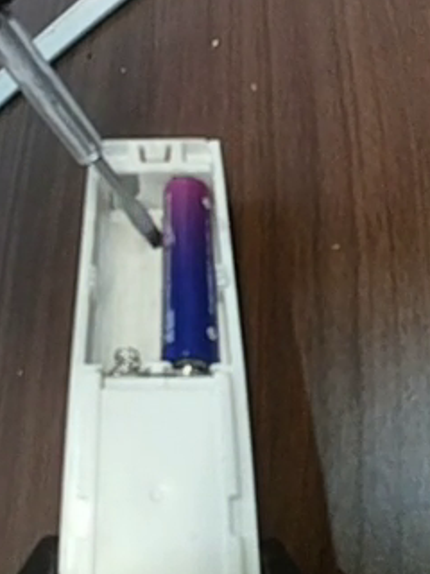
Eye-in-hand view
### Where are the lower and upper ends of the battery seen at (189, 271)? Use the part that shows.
(188, 367) and (189, 176)

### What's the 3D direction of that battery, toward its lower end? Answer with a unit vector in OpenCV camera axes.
x=0.02, y=0.82, z=-0.57

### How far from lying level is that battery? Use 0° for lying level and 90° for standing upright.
5°

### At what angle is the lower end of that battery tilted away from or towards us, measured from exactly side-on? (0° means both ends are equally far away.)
towards us by 37°

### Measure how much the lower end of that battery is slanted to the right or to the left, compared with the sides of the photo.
0°

